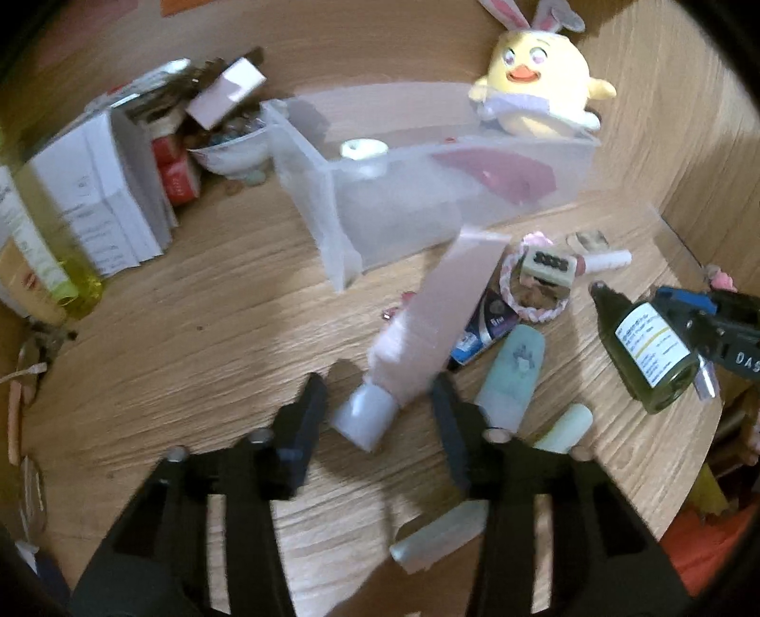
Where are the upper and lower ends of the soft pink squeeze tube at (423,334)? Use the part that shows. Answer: (491,225) and (350,440)
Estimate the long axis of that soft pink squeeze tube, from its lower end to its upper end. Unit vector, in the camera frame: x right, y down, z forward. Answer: [0.55, -0.69, 0.46]
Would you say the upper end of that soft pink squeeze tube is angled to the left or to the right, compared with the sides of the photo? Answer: right
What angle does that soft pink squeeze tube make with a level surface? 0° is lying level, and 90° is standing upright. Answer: 1 degree
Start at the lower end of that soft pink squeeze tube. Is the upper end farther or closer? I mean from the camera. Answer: farther
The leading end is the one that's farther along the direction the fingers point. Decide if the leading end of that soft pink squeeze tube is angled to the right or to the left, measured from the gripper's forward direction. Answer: right
